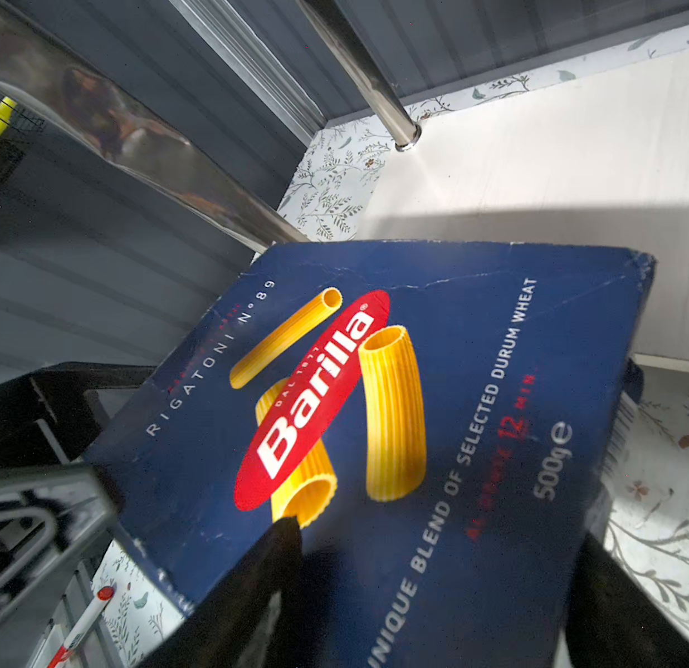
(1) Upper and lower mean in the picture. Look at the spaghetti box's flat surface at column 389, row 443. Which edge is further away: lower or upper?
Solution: Upper
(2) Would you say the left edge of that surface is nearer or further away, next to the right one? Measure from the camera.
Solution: Further away
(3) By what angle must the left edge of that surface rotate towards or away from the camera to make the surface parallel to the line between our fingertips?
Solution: Turn it 23 degrees towards the camera
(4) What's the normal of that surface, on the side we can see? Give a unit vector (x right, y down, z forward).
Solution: (-0.52, -0.62, -0.58)
